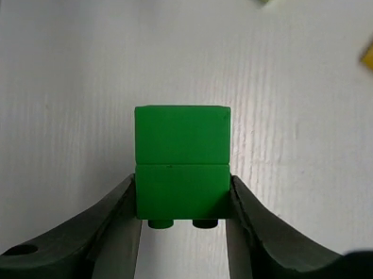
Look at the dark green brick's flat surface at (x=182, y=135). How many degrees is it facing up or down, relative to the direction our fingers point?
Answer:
up by 43 deg
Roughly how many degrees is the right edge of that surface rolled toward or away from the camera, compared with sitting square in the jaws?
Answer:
away by 3 deg
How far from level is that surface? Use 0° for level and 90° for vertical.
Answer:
14 deg
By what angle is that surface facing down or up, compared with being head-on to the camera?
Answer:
down by 6 deg
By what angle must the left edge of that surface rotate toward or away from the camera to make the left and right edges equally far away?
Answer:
0 deg
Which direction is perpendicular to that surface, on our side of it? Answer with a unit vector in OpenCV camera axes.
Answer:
x=0.02, y=0.12, z=-0.99
